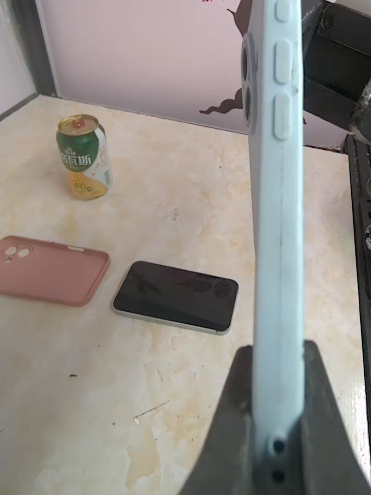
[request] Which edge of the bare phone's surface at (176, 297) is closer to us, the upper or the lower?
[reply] Lower
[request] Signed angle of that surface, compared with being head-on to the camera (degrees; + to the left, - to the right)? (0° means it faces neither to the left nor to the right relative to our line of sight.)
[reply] 3
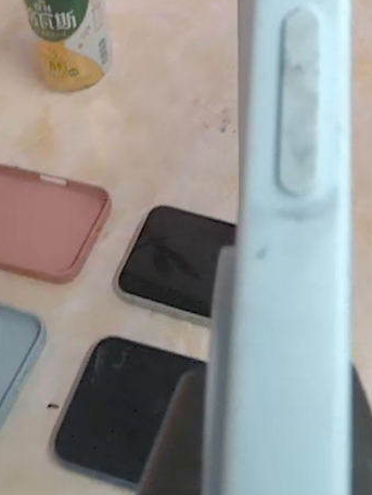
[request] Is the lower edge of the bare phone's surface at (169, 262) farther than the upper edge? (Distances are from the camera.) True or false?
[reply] False
